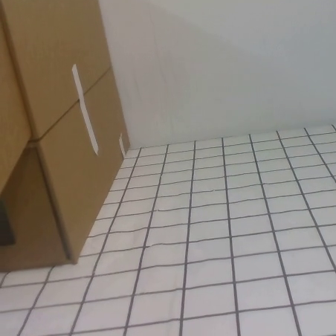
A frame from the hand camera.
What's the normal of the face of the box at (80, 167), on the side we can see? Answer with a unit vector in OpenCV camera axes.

[0.98, -0.11, -0.17]

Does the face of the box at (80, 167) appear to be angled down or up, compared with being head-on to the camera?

up

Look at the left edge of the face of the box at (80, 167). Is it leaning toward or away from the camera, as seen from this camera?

toward

